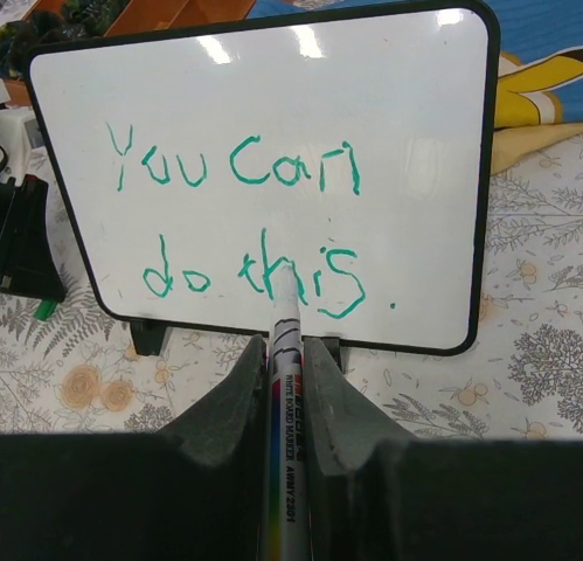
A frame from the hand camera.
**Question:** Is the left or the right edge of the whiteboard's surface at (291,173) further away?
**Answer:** the left edge

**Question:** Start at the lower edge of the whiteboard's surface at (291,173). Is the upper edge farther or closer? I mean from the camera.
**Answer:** closer

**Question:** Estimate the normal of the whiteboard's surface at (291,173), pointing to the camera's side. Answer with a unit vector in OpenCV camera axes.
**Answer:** (-0.30, 0.50, -0.81)

